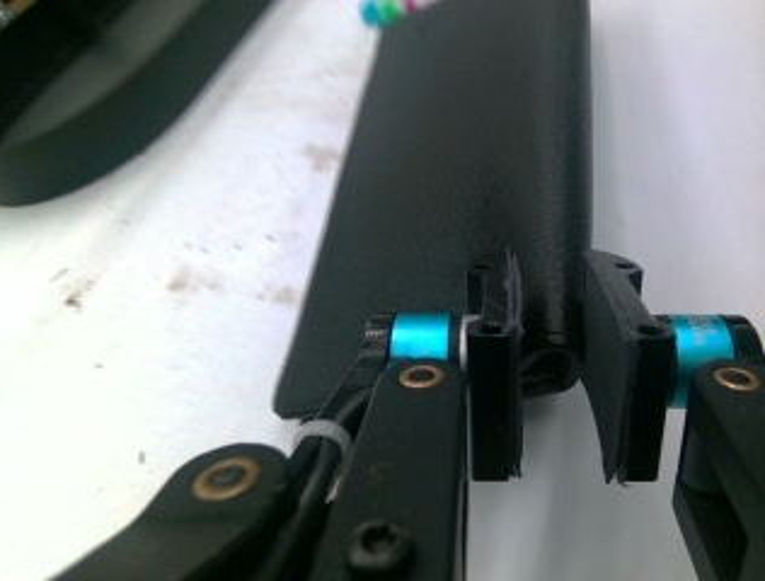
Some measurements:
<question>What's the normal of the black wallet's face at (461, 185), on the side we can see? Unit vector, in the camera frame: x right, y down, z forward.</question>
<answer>[-0.57, -0.46, -0.68]</answer>
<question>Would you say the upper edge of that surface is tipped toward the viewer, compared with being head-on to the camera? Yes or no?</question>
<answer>No.</answer>
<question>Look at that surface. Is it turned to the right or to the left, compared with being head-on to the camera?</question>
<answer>Left.</answer>
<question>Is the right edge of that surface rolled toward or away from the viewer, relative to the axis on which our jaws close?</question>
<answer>Toward.</answer>
